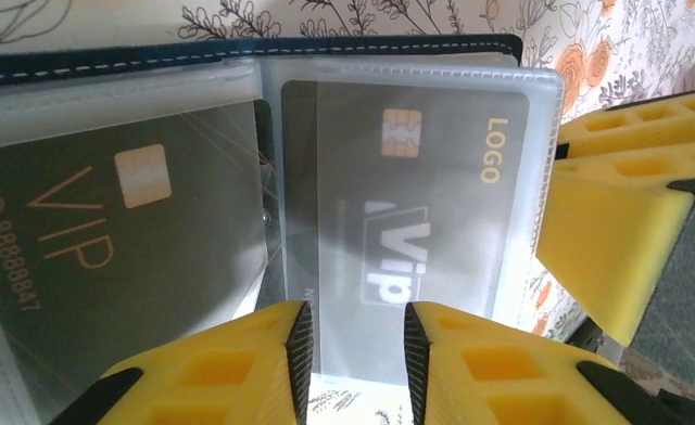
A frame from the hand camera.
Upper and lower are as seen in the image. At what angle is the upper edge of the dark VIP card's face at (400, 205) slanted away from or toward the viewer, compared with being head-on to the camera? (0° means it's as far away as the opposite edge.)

25 deg toward the viewer

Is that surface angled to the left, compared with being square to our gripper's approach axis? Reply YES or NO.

YES

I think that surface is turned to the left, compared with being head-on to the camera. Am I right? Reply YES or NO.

YES

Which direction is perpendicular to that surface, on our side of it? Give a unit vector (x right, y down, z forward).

x=-0.24, y=0.43, z=-0.87

